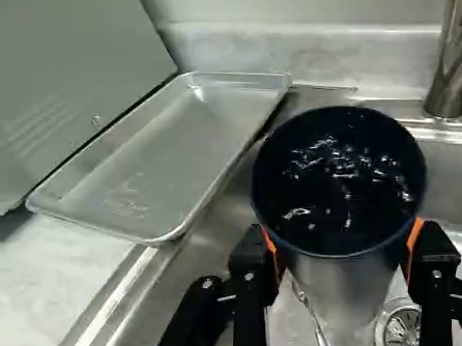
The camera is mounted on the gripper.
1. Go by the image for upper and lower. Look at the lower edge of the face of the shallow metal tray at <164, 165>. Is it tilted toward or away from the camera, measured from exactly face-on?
toward the camera
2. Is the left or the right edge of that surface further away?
the left edge
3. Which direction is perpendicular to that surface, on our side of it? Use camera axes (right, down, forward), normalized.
(-0.36, -0.66, -0.66)
